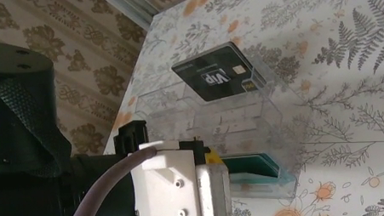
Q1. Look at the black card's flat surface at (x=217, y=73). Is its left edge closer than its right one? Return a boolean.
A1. false

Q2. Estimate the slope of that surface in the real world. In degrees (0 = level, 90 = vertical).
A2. 80°

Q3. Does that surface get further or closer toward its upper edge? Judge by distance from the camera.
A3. closer

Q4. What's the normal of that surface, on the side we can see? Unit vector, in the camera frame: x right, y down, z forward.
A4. x=-0.37, y=0.79, z=-0.50

